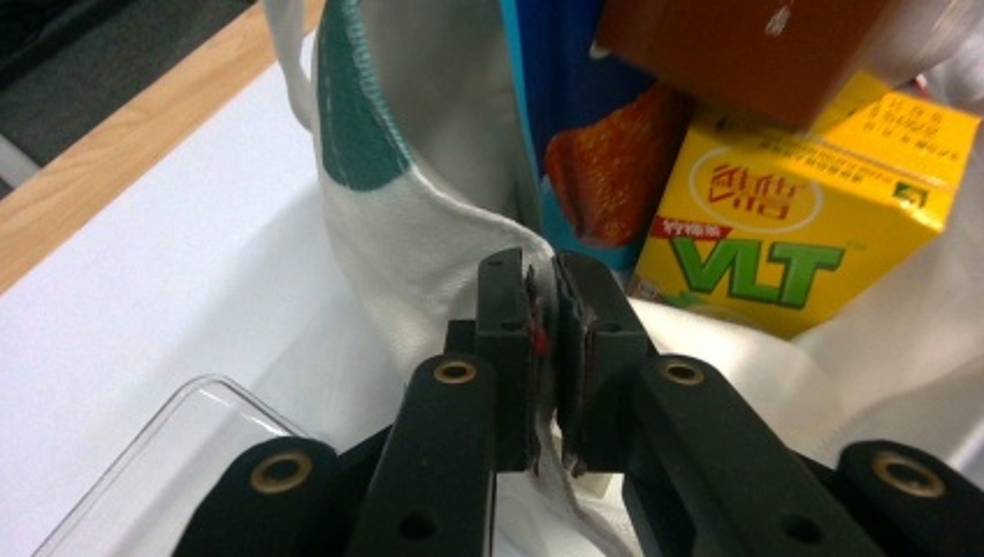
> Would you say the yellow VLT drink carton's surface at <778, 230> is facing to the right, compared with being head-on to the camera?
no
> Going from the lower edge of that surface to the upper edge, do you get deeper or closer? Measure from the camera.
closer
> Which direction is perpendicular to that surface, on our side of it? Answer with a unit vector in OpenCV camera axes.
(-0.53, 0.76, -0.38)
